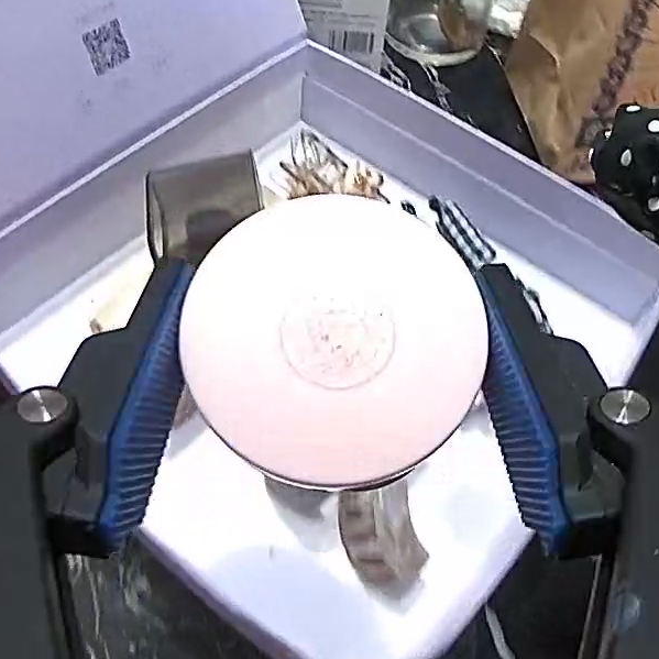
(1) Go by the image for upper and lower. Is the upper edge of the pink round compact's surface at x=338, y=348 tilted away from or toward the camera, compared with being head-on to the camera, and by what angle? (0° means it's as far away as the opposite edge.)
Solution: 16° away
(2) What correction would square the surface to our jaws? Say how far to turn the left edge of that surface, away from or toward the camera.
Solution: 0°
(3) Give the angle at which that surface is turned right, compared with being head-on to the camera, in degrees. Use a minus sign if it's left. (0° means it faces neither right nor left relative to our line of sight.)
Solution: 2
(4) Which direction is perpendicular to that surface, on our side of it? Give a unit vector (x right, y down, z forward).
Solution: (0.02, -0.30, -0.95)
